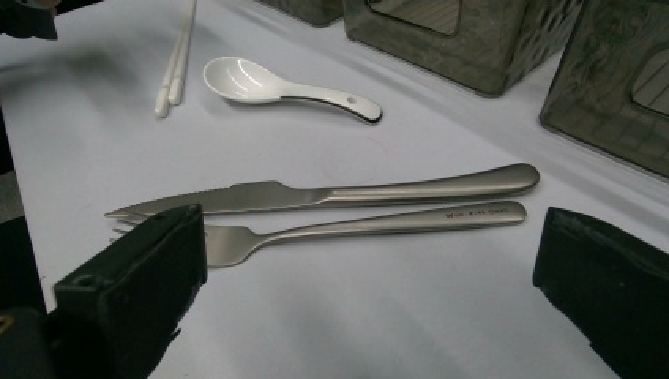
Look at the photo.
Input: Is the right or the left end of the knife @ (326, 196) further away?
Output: The left end
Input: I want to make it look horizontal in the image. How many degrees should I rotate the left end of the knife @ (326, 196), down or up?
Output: Turn it up by 3 deg
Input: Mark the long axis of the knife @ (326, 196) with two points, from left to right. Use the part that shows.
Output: (105, 206) and (539, 186)
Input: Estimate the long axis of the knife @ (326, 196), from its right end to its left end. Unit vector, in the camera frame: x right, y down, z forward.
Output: x=-0.99, y=0.05, z=0.13
